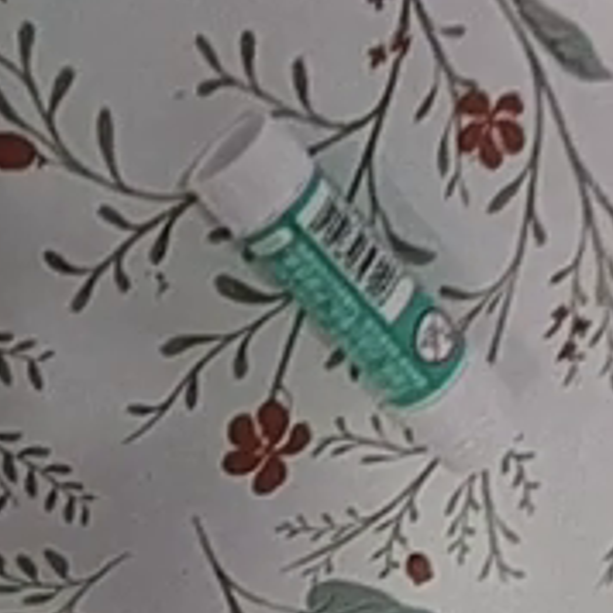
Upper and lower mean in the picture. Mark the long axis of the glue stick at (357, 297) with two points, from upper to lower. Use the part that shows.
(216, 141) and (493, 457)
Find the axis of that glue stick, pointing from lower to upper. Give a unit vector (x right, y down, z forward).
x=-0.62, y=-0.67, z=-0.41
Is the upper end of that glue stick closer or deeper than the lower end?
closer
